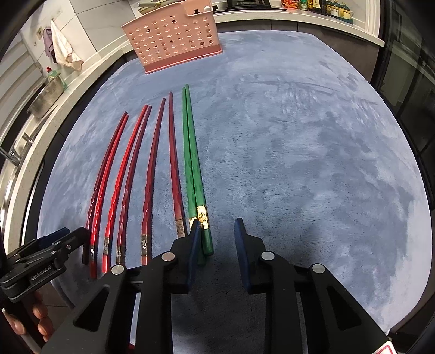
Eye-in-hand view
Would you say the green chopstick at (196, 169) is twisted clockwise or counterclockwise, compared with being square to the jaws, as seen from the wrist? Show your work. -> Ends: upper (186, 84); lower (210, 255)
Axis, lower to upper (right, down, forward): (-0.18, -0.85, 0.50)
Fingers: (0.00, -0.22, 0.98)
Result: CCW
